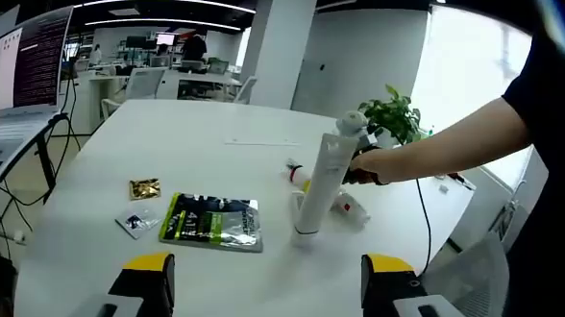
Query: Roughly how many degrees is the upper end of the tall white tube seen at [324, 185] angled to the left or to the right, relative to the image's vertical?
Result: 21 deg right
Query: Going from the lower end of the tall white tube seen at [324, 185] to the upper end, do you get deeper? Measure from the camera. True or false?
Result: false
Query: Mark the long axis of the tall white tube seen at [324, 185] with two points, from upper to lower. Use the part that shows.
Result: [342, 133] and [302, 235]
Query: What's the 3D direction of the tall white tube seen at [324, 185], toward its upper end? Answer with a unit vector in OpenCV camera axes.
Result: [0.23, -0.89, -0.39]
